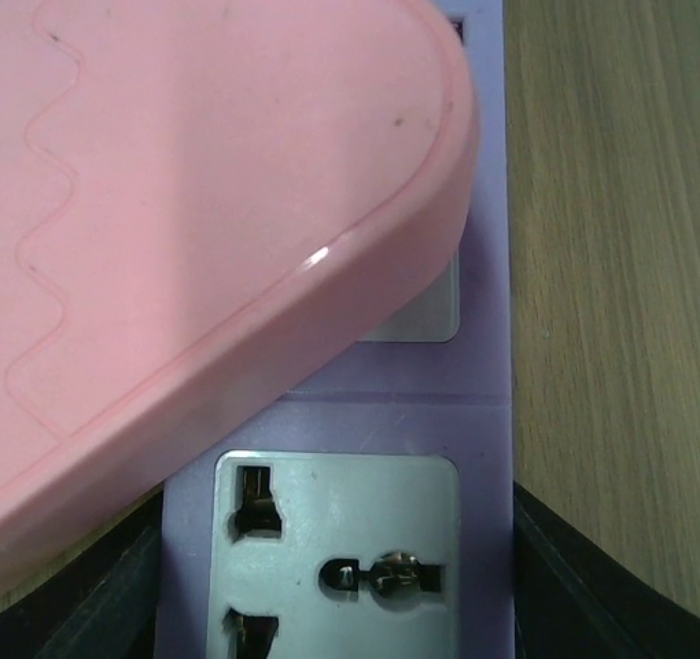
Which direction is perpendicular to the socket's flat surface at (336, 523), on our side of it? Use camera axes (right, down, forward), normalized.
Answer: x=-0.08, y=-0.19, z=-0.98
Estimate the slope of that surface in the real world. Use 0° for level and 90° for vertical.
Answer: 22 degrees
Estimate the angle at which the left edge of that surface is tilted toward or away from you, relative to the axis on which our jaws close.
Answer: away from me by 6 degrees
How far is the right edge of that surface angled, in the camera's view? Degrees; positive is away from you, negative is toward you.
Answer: -6
